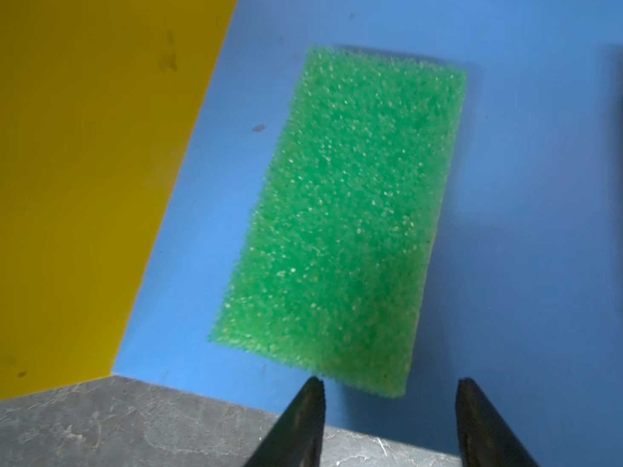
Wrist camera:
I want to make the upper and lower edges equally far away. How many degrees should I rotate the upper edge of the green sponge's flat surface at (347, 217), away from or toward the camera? Turn it 14° toward the camera
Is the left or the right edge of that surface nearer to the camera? The right edge
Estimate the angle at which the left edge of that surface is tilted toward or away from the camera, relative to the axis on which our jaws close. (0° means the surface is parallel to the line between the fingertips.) 6° away from the camera
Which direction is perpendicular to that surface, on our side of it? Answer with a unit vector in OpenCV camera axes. [-0.35, -0.19, -0.92]
